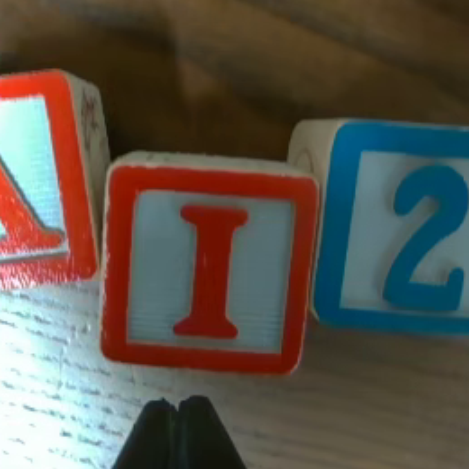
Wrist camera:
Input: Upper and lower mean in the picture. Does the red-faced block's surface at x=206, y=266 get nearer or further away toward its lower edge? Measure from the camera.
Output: Further away.
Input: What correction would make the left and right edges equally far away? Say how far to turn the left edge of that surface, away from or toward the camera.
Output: Turn it away from the camera by 4°.
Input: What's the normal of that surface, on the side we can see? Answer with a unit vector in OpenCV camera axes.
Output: [0.11, 0.20, -0.97]
